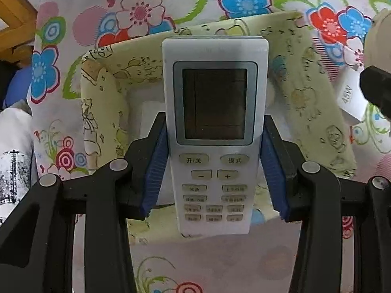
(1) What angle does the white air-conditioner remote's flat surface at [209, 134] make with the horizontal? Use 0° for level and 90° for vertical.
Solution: 36°
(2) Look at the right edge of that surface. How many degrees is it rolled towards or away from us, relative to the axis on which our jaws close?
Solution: Towards by 2°
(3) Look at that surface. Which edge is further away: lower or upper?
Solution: Lower
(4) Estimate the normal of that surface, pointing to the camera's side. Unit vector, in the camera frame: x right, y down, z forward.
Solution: [-0.08, 0.54, -0.84]
